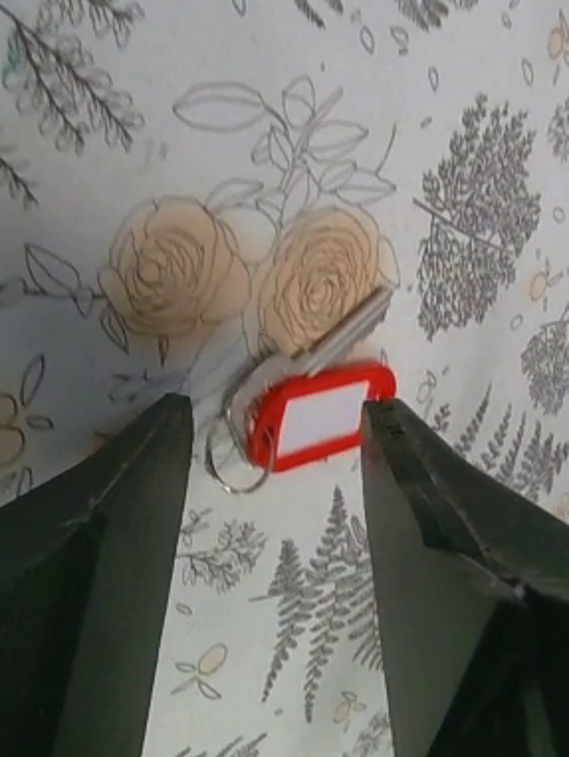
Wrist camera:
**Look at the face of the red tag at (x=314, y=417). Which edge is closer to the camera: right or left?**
the left edge

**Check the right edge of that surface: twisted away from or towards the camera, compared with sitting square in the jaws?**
away from the camera

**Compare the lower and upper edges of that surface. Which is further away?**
the lower edge

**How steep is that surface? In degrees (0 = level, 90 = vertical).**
1°

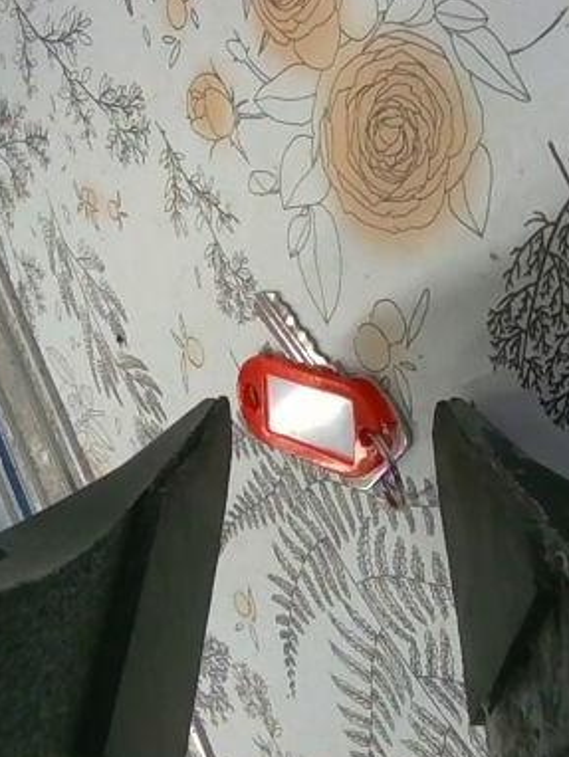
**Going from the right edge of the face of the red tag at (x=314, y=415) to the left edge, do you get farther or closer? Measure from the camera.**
farther

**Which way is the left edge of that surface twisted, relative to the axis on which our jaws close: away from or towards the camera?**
away from the camera

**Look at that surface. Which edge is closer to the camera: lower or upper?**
the upper edge

